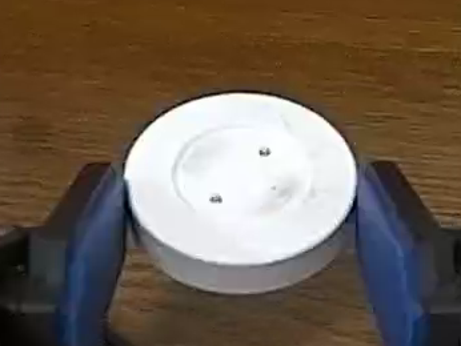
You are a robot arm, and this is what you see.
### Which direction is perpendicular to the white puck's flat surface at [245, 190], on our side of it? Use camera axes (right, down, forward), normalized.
(-0.05, -0.65, -0.76)

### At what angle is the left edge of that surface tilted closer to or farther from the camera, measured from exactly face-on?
farther from the camera by 3 deg

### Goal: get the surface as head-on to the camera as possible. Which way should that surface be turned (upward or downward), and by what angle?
turn it downward by 39 deg

